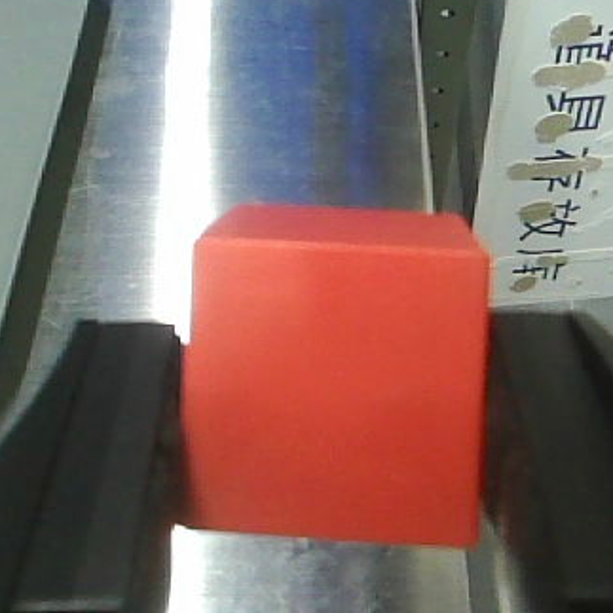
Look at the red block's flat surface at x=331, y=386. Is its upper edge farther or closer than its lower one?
closer
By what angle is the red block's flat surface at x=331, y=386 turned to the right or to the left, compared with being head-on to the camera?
left by 4°
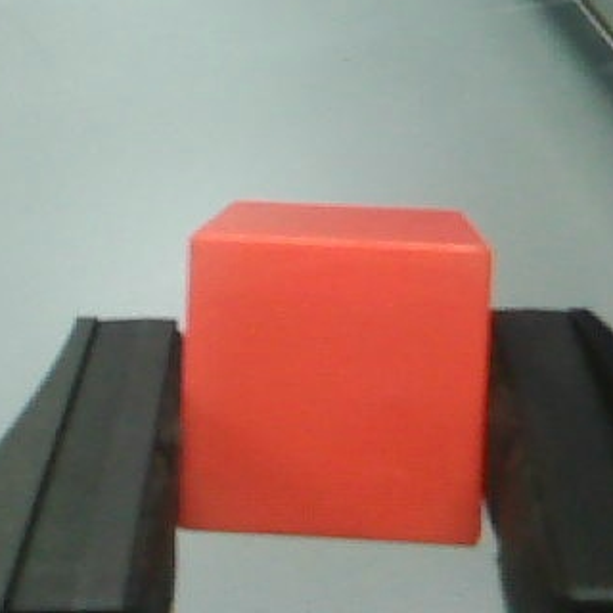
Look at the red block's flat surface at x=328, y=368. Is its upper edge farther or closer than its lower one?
closer
